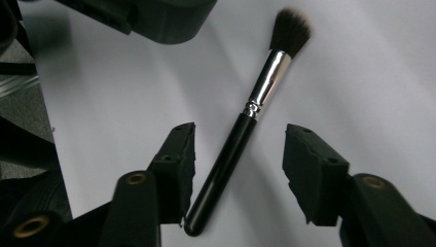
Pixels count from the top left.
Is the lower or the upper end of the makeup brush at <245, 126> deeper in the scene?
upper
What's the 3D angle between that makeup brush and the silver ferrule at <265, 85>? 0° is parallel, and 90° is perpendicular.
1 deg
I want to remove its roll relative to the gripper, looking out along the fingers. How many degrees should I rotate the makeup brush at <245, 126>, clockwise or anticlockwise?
turn it 31 deg anticlockwise
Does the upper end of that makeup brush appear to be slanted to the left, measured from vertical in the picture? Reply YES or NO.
NO
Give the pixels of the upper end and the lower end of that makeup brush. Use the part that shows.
<302, 13> and <189, 235>
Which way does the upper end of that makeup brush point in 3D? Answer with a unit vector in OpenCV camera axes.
(0.46, -0.87, 0.16)
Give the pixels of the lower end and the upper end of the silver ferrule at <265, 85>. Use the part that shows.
<250, 116> and <282, 51>
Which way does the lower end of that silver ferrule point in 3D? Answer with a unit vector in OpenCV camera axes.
(-0.46, 0.88, -0.15)
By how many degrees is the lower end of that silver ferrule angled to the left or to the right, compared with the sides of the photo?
27 deg left
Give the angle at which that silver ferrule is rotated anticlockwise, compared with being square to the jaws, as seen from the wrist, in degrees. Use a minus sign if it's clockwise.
-30
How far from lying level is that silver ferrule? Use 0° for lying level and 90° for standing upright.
0 deg
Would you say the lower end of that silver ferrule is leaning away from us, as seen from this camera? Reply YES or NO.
NO
